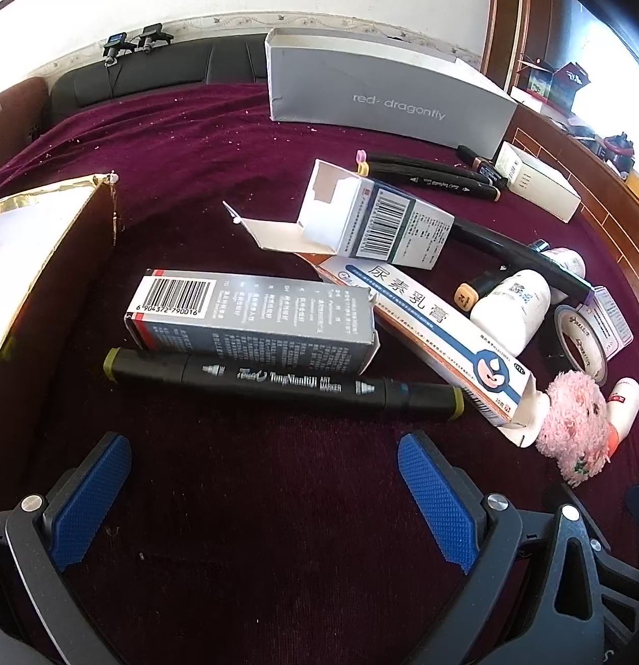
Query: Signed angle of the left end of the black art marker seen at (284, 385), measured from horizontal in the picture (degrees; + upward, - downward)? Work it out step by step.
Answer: Ends: left (103, 358); right (464, 403)
Result: 7
